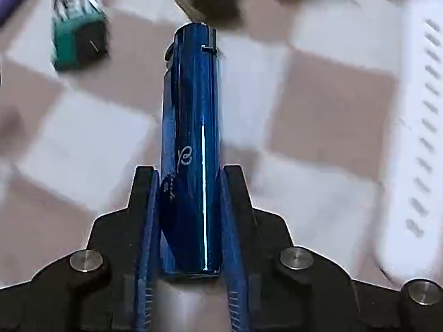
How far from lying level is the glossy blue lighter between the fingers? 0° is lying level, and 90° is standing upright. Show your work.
Ends: upper [194, 22]; lower [186, 281]
Axis, lower to upper (right, down, forward): [-0.01, -0.93, 0.37]
Up: [-0.14, -0.29, -0.95]
Result: 5°

